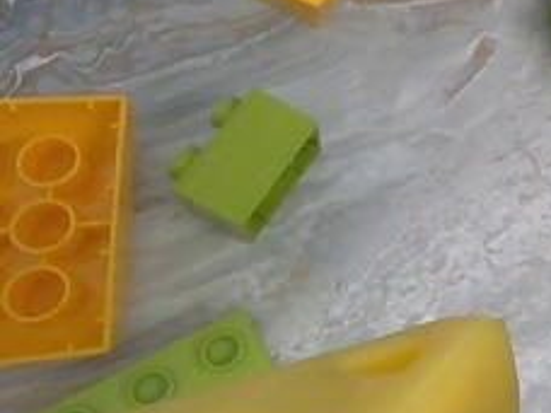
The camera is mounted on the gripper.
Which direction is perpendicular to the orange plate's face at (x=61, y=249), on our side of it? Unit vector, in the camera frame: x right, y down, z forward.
(-0.03, -0.16, -0.99)

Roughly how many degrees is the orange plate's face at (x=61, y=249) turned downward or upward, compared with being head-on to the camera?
Upward by 8°.

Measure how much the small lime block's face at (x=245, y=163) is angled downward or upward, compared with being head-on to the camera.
Upward by 10°.

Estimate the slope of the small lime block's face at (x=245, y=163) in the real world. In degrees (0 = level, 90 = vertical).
3°.

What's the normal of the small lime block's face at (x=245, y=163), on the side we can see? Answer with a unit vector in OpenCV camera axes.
(-0.04, -0.14, -0.99)

